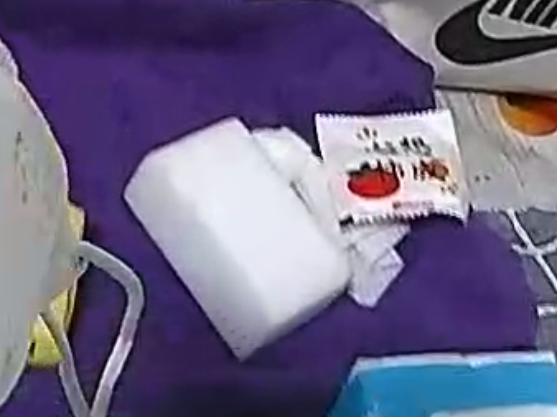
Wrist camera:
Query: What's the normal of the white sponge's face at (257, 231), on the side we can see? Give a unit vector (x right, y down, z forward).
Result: x=0.40, y=-0.50, z=-0.77
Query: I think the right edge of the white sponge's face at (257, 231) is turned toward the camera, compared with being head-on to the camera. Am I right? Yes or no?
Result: no
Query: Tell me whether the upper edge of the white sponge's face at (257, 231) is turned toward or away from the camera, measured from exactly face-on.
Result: away from the camera
